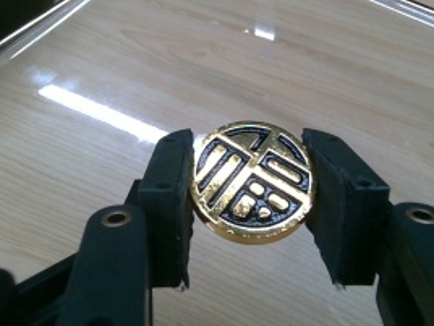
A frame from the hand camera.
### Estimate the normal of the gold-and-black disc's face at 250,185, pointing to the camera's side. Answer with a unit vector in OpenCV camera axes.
[-0.05, -0.43, -0.90]

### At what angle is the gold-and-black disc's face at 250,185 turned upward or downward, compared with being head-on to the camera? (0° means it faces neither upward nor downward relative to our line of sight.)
22 deg up

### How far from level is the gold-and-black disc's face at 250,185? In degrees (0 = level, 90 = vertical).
5 deg

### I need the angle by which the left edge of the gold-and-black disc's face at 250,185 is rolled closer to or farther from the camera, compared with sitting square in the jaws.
4 deg farther

